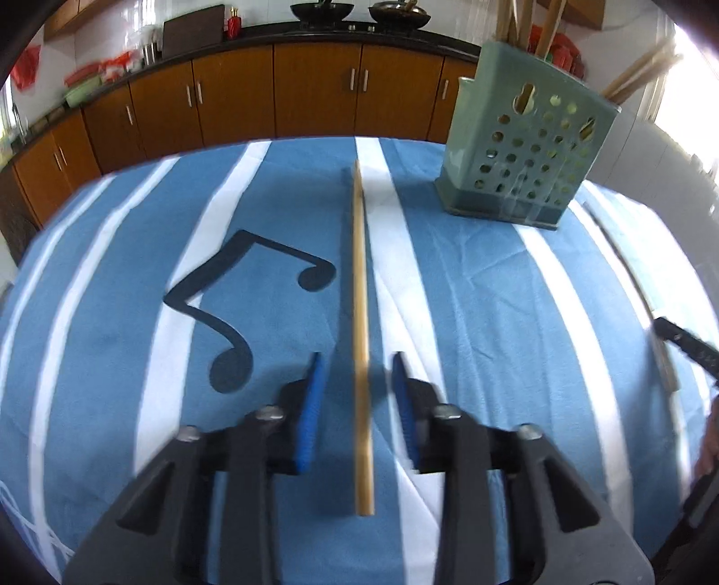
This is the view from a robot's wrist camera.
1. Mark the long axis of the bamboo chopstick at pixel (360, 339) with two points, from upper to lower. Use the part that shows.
(357, 160) and (364, 515)
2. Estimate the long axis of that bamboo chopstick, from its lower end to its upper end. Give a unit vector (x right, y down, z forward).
x=-0.02, y=-0.81, z=0.59
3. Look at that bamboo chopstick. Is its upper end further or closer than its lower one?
further
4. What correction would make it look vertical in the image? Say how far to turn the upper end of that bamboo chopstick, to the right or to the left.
turn it 1° right
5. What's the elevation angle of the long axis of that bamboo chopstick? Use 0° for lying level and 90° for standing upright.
1°
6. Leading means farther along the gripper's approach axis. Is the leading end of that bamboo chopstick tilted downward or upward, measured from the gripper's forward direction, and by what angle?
39° up
